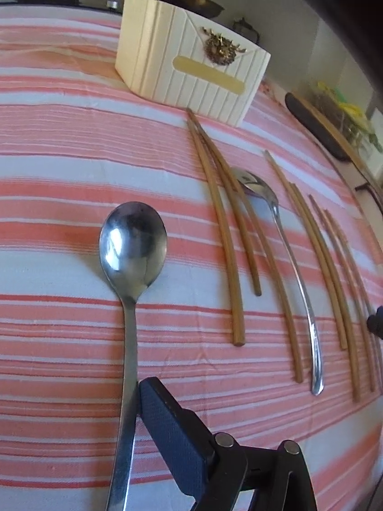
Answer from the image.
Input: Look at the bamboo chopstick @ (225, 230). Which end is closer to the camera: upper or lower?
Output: Lower.
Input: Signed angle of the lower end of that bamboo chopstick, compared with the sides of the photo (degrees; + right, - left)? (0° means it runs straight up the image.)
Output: 13
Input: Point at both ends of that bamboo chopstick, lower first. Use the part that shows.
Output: (238, 346) and (188, 120)
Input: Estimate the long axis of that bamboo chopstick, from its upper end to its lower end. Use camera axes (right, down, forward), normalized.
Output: (0.06, 0.80, -0.60)
